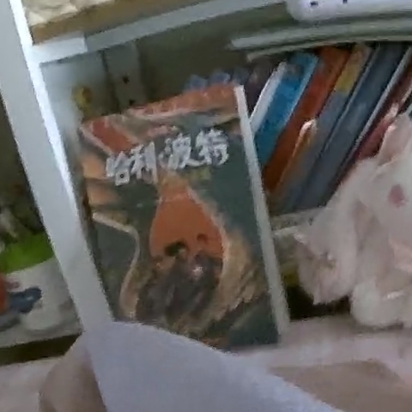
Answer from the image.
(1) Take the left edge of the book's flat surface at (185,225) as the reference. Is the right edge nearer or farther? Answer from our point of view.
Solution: nearer
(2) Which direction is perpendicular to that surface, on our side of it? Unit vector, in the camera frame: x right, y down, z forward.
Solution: x=-0.43, y=0.11, z=-0.90
